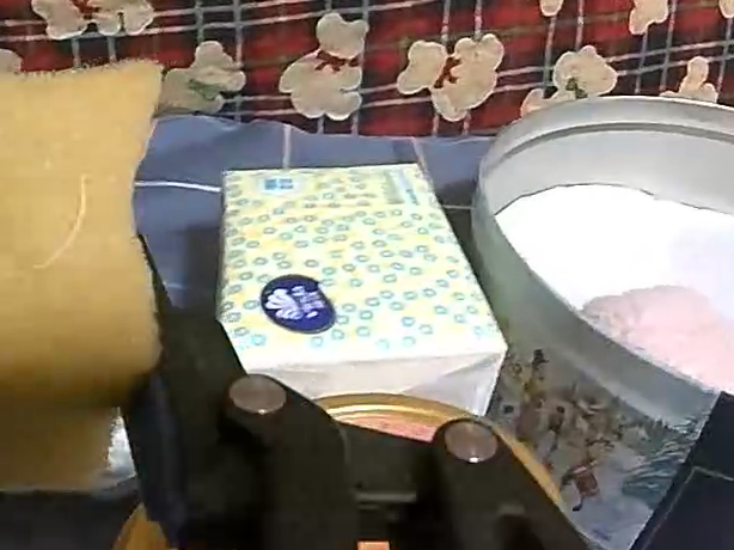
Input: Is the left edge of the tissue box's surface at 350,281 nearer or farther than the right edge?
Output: nearer
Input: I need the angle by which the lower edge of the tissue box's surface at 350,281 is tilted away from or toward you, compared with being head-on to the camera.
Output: toward me by 55°
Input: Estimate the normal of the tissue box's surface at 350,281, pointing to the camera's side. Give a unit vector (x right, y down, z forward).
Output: (0.11, -0.82, -0.56)
